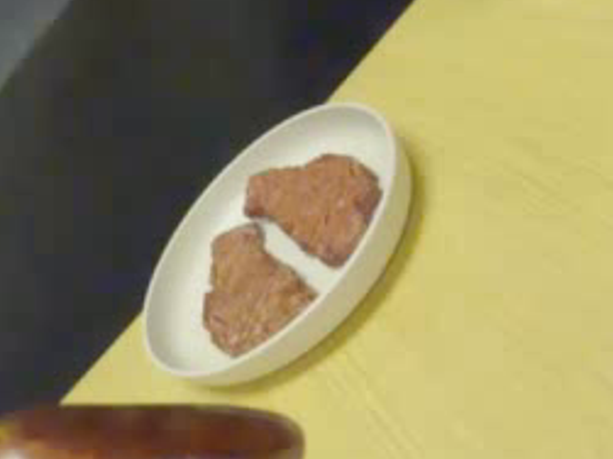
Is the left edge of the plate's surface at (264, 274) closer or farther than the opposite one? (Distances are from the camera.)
farther
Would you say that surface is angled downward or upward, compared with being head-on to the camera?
up
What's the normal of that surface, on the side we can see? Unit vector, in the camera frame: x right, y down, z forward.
(-0.61, -0.58, -0.53)
